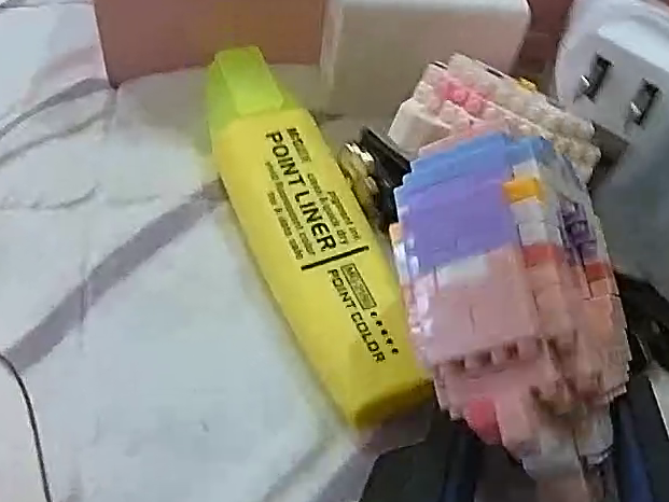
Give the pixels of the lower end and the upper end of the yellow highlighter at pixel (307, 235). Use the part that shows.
(399, 416) and (228, 49)
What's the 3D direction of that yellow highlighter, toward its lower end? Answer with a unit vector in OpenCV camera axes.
x=0.38, y=0.74, z=-0.55
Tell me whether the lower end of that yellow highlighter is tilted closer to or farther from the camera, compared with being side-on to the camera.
closer
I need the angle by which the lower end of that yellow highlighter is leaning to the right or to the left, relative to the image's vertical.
25 degrees right
